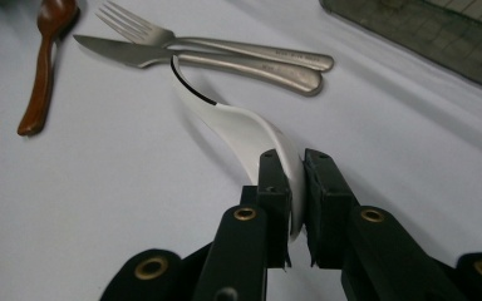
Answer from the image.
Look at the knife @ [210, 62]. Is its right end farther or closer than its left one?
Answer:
closer
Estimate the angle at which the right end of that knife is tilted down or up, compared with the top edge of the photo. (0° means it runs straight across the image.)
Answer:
7 deg down
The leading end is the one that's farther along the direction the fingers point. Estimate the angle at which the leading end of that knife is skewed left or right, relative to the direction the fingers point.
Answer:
66 deg left
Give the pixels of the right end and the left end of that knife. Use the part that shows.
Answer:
[323, 77] and [75, 45]
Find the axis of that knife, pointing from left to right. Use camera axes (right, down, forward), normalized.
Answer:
[0.87, 0.23, -0.43]
